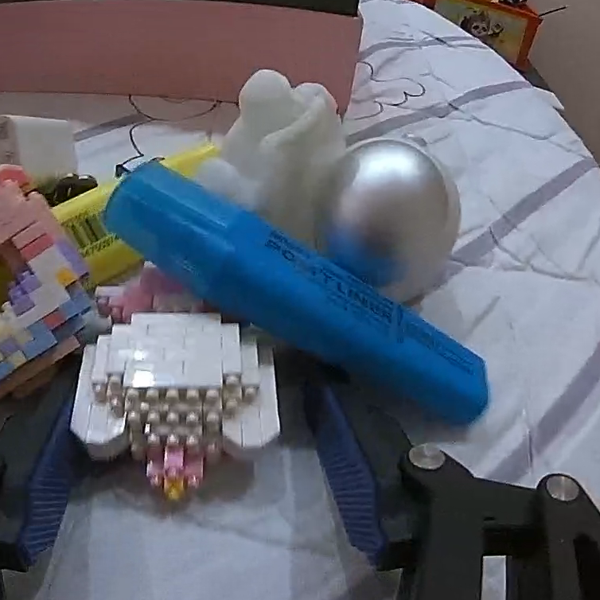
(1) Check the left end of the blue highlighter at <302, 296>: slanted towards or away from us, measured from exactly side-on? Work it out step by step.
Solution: Ends: left <115, 188>; right <487, 405>
Axis, right to left (right, down, forward): x=-0.86, y=-0.50, z=-0.14
Result: towards us
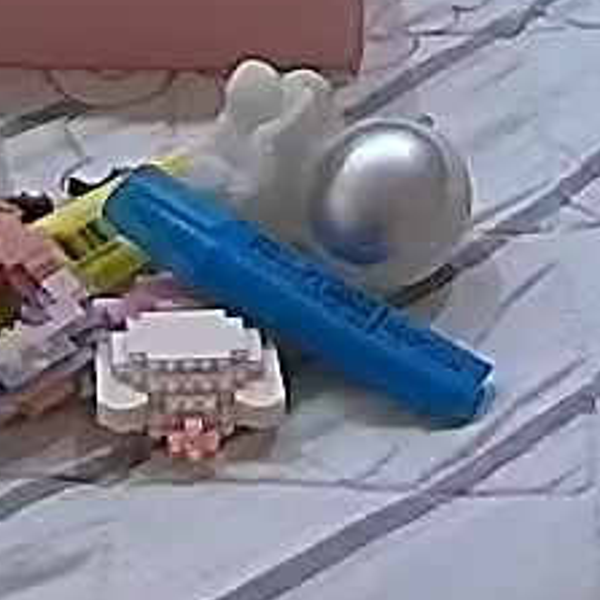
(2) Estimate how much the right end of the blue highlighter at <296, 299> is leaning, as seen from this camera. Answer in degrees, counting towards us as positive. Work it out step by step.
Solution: Ends: right <483, 405>; left <114, 185>
Axis, left to right (right, down, forward): x=0.84, y=0.54, z=-0.01
Result: 0
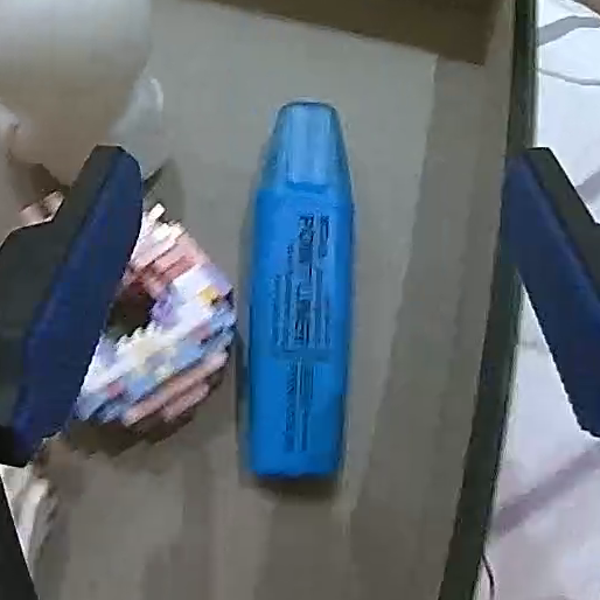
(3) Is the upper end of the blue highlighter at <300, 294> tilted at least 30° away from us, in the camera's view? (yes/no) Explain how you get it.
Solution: Ends: upper <315, 101>; lower <285, 485>
Axis, lower to upper (right, down, forward): x=0.08, y=-0.96, z=0.27
Result: no
